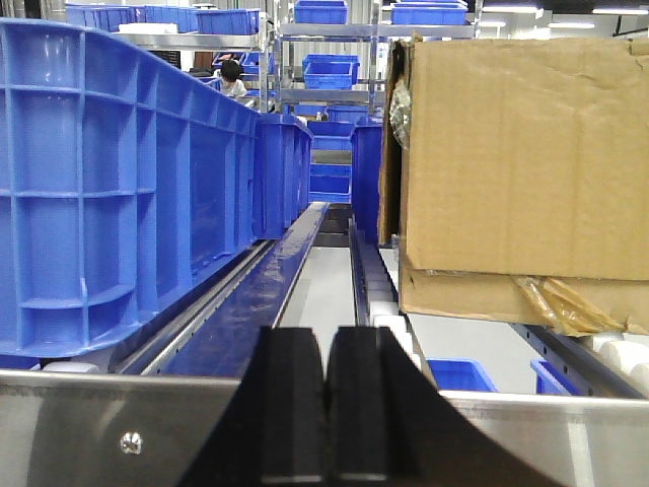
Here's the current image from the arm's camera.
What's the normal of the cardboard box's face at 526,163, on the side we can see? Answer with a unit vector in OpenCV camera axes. x=-0.14, y=0.11, z=-0.98
